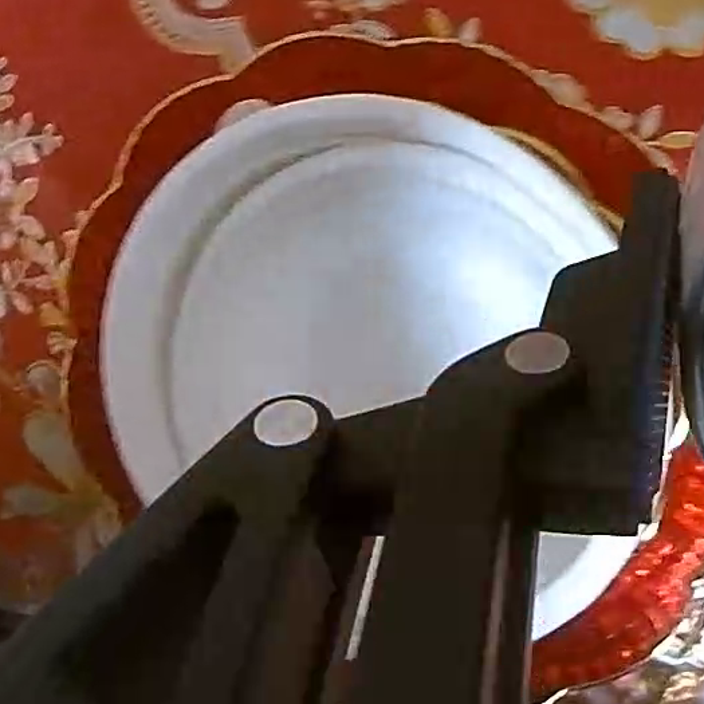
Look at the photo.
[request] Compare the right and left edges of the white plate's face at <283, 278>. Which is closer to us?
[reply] right
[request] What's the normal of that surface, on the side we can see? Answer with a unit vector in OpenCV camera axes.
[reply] x=-0.11, y=0.19, z=-0.98
